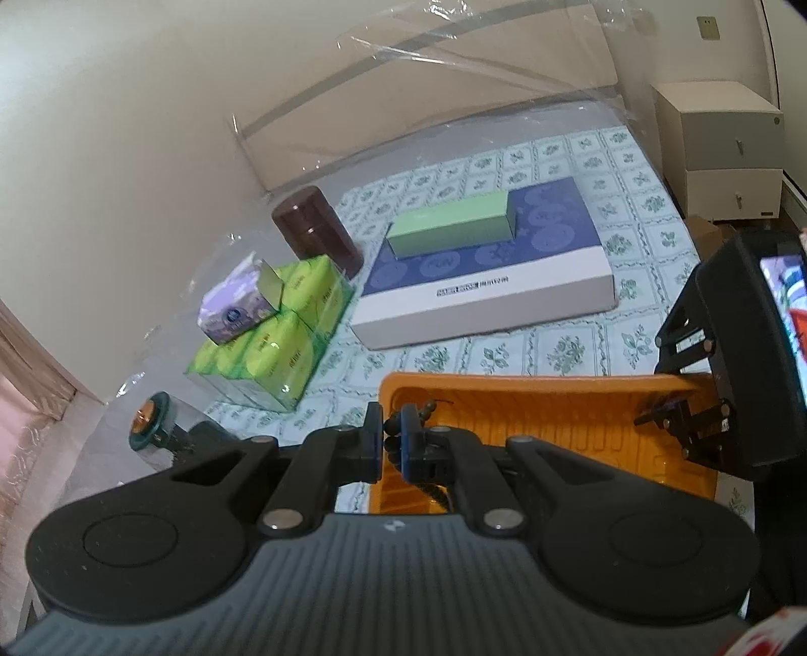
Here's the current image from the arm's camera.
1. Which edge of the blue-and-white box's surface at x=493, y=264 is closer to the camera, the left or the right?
The right edge.
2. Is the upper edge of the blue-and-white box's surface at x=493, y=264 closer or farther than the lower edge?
Farther.
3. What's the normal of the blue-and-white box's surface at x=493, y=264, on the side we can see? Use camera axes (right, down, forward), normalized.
(-0.41, -0.67, -0.62)
